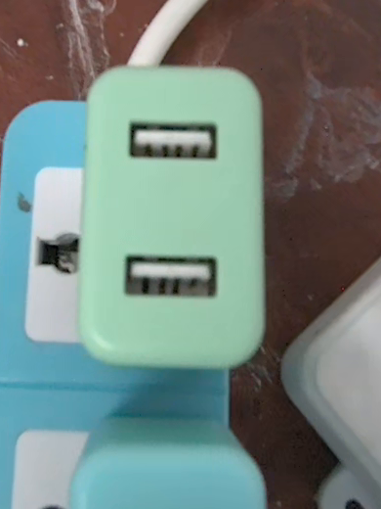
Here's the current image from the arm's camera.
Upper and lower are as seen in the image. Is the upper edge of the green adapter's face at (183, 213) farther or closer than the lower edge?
Farther
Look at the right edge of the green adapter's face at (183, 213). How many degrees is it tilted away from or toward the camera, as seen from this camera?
1° away
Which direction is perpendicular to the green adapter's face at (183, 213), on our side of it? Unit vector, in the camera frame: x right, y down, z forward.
[0.03, -0.11, -0.99]
